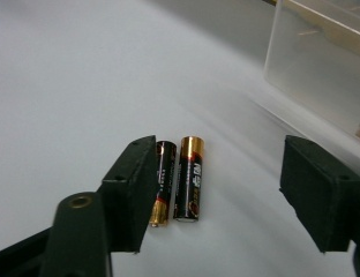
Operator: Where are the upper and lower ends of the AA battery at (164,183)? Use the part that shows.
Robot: (167,141) and (161,227)
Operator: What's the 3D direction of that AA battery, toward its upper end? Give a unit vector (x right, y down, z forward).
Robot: x=0.05, y=-0.92, z=0.38
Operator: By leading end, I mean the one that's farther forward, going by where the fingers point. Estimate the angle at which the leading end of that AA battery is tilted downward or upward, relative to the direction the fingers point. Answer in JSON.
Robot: {"direction": "up", "degrees": 50}
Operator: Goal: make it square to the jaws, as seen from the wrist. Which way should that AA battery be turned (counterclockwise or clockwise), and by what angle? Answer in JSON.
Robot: {"turn": "CCW", "degrees": 1}
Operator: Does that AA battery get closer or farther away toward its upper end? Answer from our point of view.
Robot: farther away
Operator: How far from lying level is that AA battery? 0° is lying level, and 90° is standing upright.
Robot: 3°
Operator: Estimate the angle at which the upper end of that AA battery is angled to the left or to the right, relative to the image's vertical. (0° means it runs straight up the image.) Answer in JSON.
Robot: {"direction": "right", "degrees": 4}
